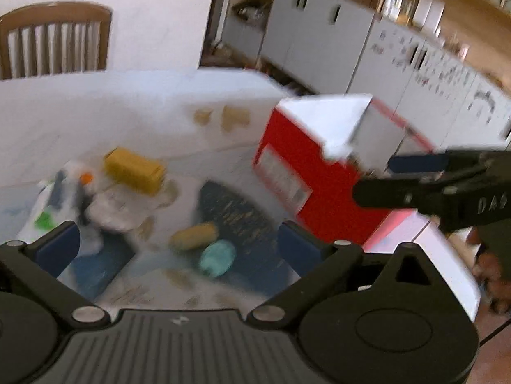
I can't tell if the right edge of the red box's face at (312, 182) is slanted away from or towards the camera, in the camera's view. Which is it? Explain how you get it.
Normal (right, down, forward): [-0.76, 0.22, -0.62]
Result: towards the camera

